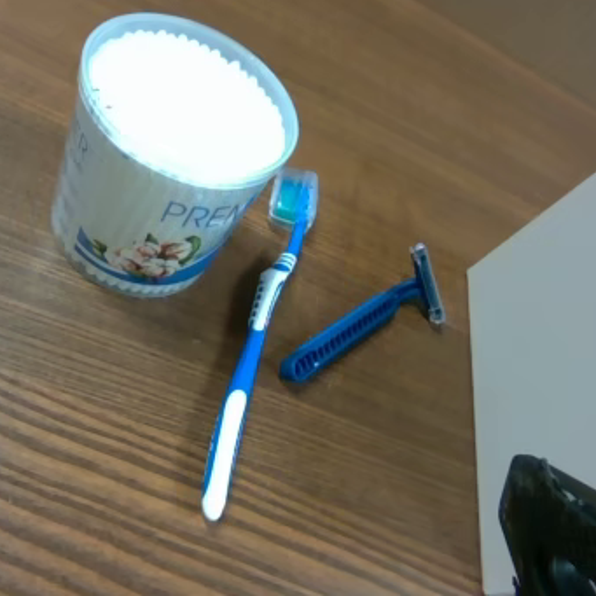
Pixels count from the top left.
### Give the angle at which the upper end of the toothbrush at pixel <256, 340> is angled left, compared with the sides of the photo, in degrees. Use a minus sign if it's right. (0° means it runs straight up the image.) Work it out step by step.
Ends: upper <308, 171>; lower <201, 517>
Result: -17

